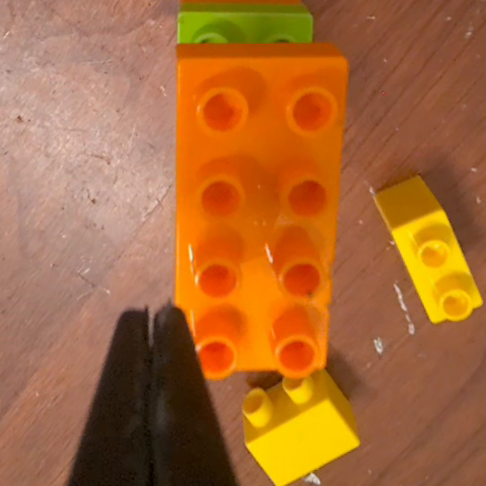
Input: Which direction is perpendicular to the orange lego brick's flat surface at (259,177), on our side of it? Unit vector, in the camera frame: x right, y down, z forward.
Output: [0.10, 0.50, -0.86]
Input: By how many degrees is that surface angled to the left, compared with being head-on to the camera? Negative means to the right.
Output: -8
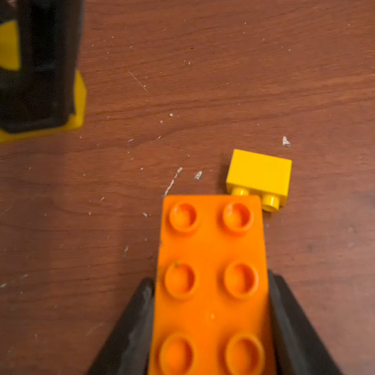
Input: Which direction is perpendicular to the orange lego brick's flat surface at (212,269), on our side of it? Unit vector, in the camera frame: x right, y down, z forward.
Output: [-0.15, -0.37, -0.92]
